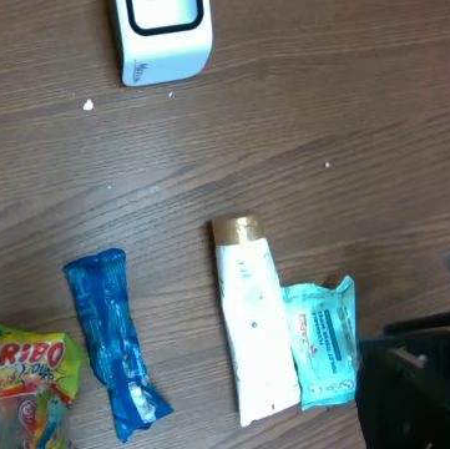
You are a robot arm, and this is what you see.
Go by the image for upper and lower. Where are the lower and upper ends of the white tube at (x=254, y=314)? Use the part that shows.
(x=273, y=424) and (x=237, y=215)
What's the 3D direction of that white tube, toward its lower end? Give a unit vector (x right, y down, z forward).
x=0.17, y=0.97, z=0.17
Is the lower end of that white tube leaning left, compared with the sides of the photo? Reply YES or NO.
NO
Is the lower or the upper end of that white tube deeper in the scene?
The lower end
